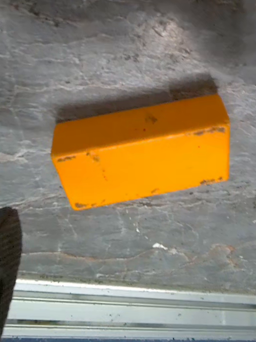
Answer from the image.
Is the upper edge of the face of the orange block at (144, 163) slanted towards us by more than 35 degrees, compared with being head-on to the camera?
Yes
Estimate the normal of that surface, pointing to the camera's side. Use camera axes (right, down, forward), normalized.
(0.06, 0.79, -0.61)
